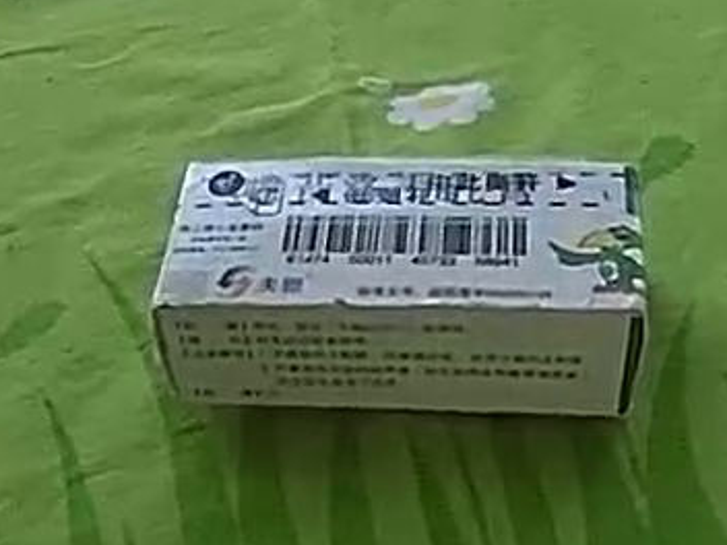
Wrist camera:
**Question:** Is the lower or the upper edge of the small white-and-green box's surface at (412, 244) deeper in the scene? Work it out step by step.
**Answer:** Normal (right, down, forward): x=-0.07, y=-0.67, z=-0.74
Result: The upper edge.

